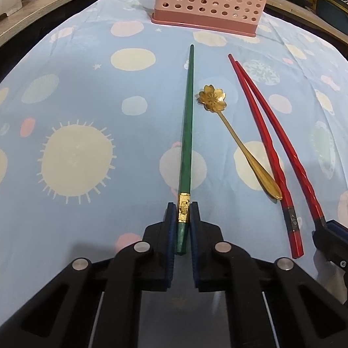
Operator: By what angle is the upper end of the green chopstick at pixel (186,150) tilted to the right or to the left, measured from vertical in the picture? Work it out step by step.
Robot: Ends: upper (191,44); lower (180,255)
Result: right by 3°
